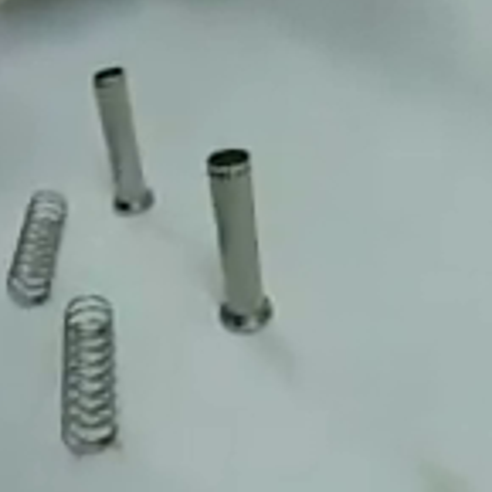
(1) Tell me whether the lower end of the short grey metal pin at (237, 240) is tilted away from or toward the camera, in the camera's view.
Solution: away from the camera
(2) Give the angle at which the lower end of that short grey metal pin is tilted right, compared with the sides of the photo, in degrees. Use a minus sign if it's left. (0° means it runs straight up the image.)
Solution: 6
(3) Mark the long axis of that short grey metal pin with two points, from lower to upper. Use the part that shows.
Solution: (247, 331) and (228, 149)
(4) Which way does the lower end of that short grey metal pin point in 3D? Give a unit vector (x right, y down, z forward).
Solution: [0.08, 0.79, 0.60]
